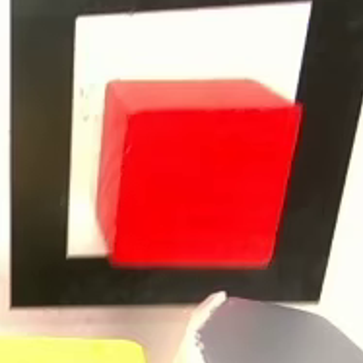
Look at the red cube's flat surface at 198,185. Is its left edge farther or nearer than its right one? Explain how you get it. Normal (right, down, forward): x=0.20, y=0.30, z=-0.93
Result: nearer
